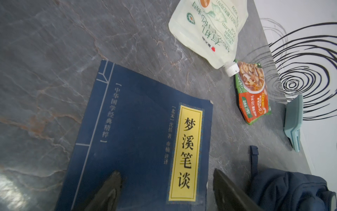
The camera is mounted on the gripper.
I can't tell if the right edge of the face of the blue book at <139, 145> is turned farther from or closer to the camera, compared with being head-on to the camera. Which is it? farther
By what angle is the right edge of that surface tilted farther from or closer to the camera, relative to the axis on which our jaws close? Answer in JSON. {"direction": "farther", "degrees": 27}
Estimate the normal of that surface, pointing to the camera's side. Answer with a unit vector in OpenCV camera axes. (0.48, -0.15, -0.87)
